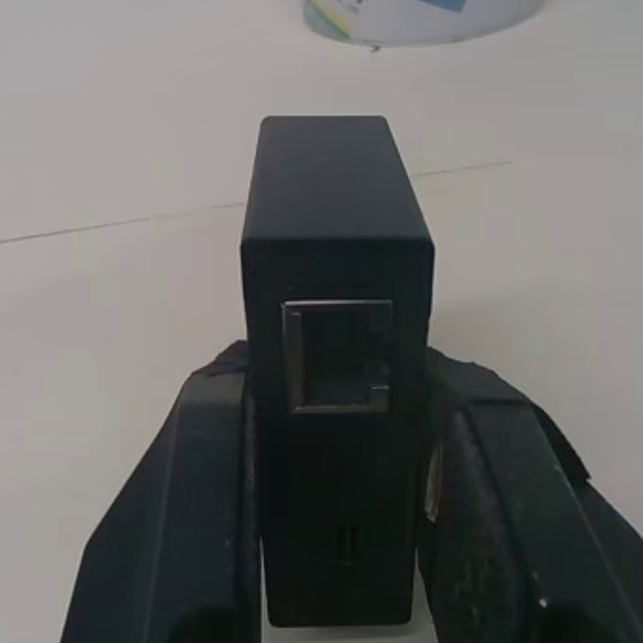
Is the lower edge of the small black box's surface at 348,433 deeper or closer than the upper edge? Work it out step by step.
Normal (right, down, forward): x=0.01, y=0.37, z=-0.93
Result: deeper
